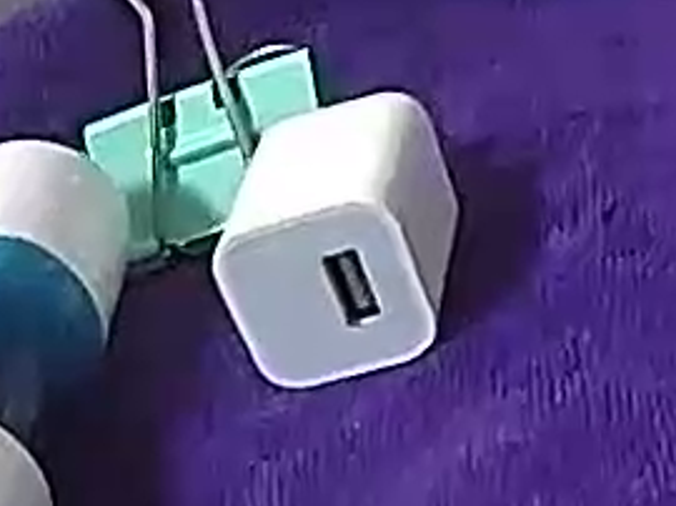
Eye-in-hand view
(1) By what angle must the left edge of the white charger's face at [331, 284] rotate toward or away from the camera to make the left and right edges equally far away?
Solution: Turn it toward the camera by 10 degrees.
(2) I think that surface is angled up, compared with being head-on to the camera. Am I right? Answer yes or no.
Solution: No.
